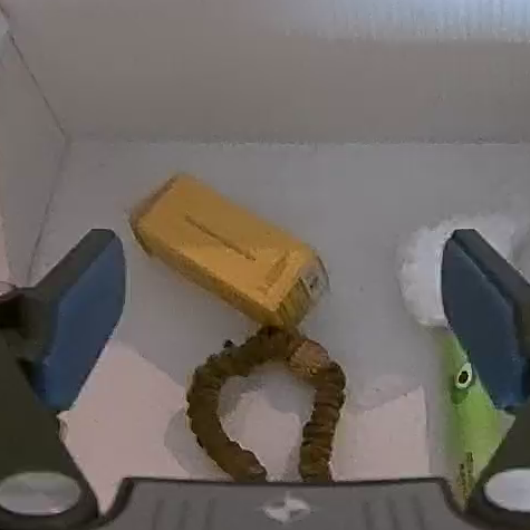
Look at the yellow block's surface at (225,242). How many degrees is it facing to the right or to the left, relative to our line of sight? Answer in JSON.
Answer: {"direction": "left", "degrees": 16}
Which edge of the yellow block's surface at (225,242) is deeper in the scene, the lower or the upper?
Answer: upper
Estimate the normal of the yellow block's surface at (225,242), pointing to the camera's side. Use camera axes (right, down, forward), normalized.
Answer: x=-0.22, y=-0.42, z=-0.88
